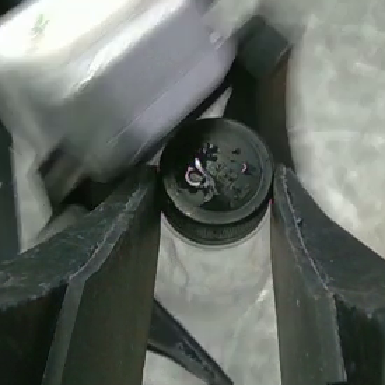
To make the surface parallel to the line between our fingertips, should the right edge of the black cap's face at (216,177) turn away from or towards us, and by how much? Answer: Turn it 1 degree towards us.
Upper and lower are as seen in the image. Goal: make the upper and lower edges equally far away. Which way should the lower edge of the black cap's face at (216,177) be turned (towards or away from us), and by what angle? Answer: Turn it 16 degrees away from us.
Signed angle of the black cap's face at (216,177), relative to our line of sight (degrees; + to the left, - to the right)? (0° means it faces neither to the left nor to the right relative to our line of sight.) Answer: 2
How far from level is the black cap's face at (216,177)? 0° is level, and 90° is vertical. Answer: 5 degrees.
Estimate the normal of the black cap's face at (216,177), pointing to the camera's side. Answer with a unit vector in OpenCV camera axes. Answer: [-0.07, -0.25, -0.97]
